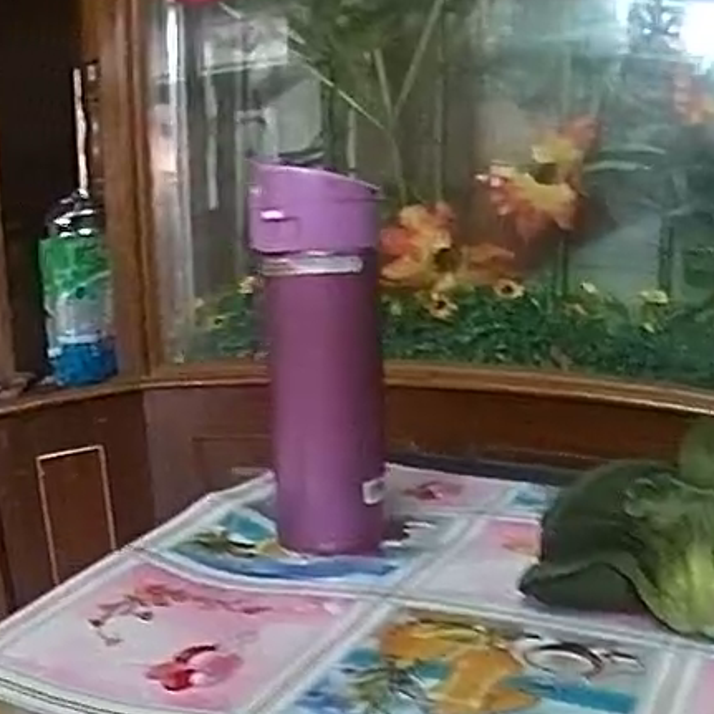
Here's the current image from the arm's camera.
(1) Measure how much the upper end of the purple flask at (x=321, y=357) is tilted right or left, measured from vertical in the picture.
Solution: 3° left
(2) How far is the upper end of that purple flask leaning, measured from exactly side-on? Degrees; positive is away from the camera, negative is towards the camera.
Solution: -8
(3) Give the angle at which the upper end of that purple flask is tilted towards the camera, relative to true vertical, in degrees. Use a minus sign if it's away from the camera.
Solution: 1
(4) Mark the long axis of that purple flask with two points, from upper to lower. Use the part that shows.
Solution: (x=311, y=161) and (x=334, y=557)
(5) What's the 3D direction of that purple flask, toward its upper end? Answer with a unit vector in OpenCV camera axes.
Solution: x=-0.05, y=-0.99, z=-0.14
